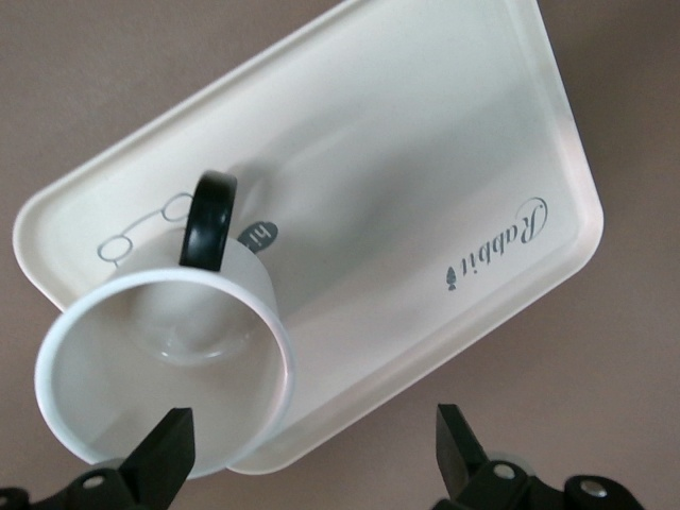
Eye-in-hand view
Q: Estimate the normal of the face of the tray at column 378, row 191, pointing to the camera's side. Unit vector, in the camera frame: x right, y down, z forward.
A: x=0.22, y=0.29, z=-0.93
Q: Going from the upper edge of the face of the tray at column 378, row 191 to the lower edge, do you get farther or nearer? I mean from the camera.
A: Farther.
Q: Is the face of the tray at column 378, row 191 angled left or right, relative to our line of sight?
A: Right.
